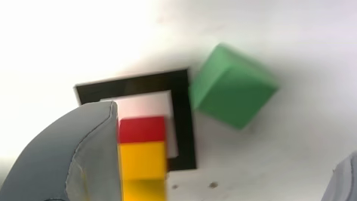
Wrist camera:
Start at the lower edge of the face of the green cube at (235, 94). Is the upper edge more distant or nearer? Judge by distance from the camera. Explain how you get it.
Normal (right, down, forward): x=0.06, y=0.46, z=-0.88
Result: Nearer.
